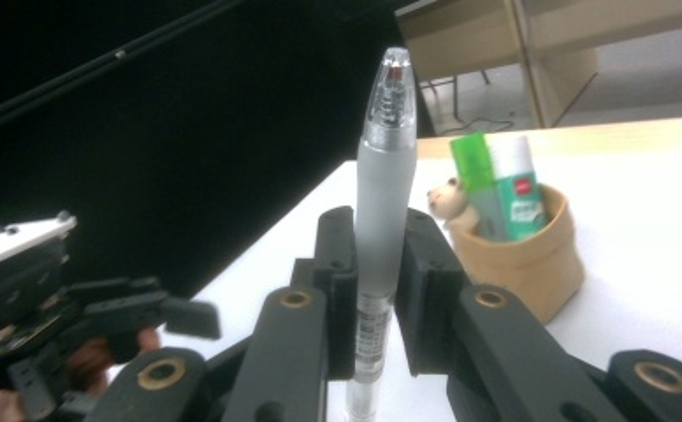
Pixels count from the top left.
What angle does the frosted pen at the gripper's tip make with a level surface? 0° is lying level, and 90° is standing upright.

62 deg

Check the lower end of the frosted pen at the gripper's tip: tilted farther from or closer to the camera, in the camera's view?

Farther from the camera

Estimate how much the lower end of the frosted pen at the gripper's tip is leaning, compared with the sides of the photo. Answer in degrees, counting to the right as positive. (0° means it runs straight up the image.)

-5

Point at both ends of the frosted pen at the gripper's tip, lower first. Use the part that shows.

[364, 421] and [397, 48]

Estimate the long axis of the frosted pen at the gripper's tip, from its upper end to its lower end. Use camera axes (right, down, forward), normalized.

(-0.02, 0.89, 0.46)

